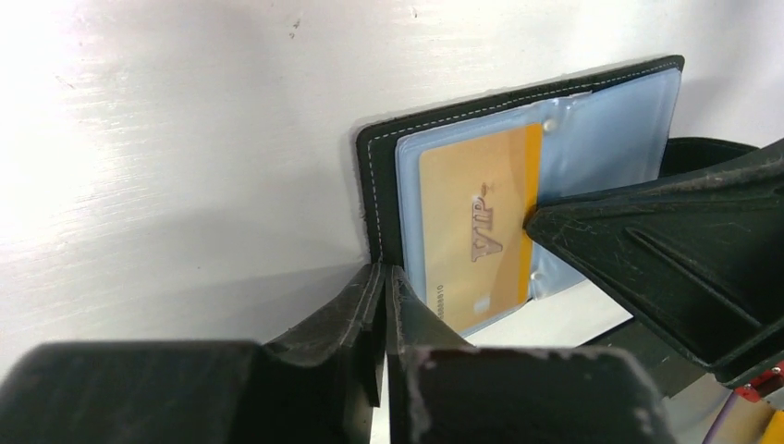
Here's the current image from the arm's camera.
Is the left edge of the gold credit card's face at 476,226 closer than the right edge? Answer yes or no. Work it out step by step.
Normal (right, down, forward): [0.43, 0.39, -0.82]
Result: yes
